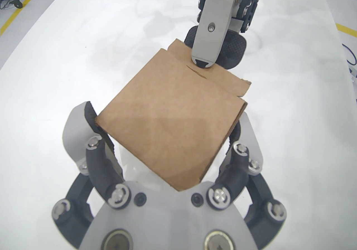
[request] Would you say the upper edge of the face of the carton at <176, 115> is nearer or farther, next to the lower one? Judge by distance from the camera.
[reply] farther
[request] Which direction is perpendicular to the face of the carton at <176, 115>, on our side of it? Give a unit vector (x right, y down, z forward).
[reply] (0.10, -0.19, -0.98)
